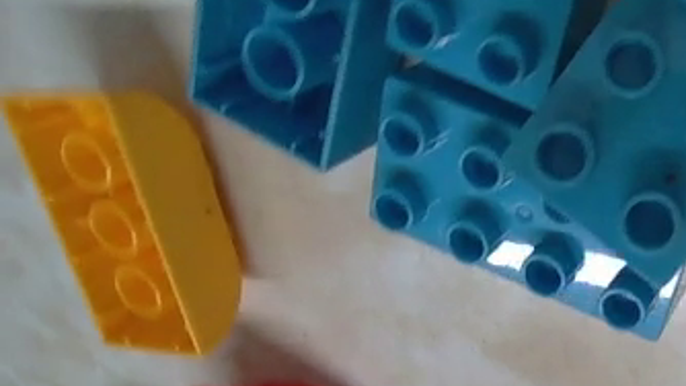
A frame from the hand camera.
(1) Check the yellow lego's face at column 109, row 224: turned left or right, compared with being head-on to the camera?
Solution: Left
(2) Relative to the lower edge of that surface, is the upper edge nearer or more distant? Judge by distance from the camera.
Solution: Nearer
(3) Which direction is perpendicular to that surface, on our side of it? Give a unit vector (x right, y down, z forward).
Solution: x=-0.51, y=0.37, z=-0.78
